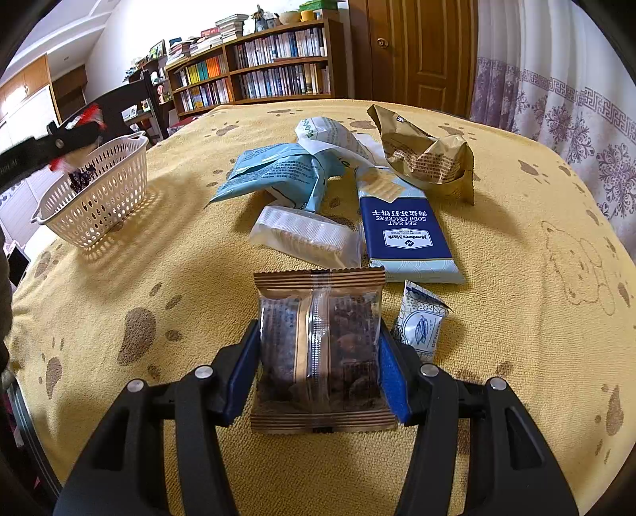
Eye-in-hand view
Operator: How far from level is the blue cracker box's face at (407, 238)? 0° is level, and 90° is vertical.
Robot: 1 degree
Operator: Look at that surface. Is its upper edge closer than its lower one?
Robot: No
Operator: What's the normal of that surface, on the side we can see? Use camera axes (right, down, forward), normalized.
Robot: x=-0.07, y=-0.65, z=-0.75
